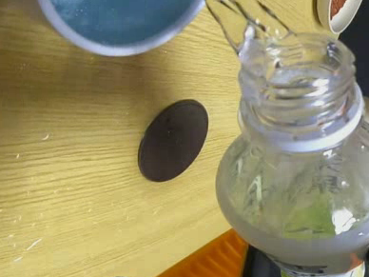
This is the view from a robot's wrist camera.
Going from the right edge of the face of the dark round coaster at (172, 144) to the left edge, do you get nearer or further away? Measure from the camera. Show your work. Normal (right, down, forward): [0.69, 0.40, -0.60]
Result: nearer
